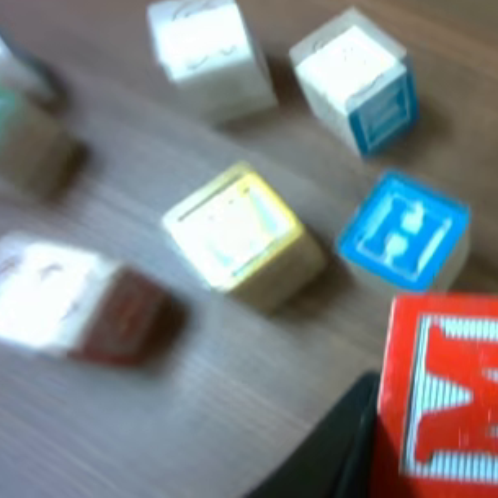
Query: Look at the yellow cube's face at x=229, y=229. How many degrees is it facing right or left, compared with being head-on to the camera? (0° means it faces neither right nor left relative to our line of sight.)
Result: Left by 24 deg
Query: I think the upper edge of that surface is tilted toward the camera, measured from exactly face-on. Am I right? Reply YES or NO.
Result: NO
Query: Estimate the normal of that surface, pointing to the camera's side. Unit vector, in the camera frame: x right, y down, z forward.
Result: x=-0.36, y=-0.30, z=-0.88
